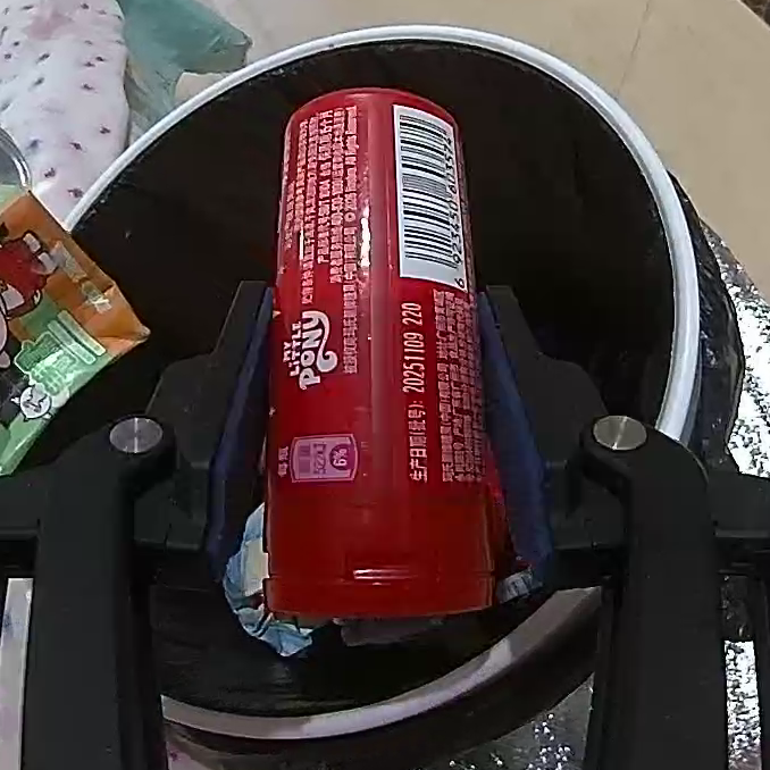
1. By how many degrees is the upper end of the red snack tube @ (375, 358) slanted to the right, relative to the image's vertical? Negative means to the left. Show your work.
Ends: upper (374, 88); lower (376, 623)
Result: 0
